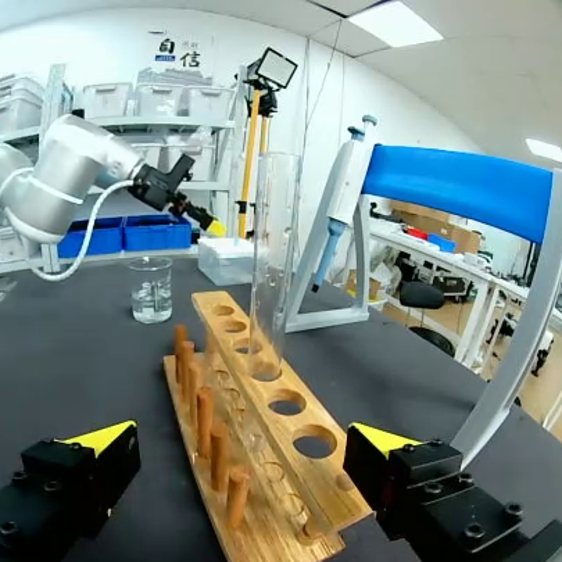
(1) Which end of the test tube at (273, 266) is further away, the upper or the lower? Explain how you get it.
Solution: Ends: upper (279, 152); lower (264, 381)
Axis, lower to upper (right, down, forward): (0.08, -0.95, -0.31)
Result: lower
